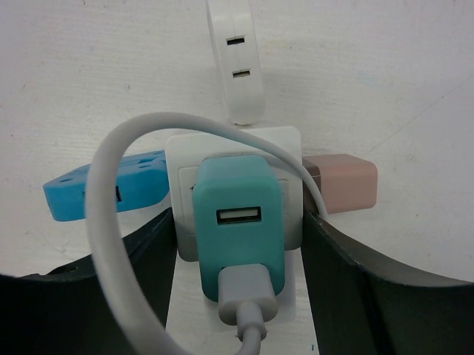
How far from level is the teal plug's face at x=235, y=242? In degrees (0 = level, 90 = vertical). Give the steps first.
Normal (right, down, forward): x=0.06, y=0.19, z=-0.98
Up: x=-0.06, y=-0.09, z=-0.99
Result: 17°
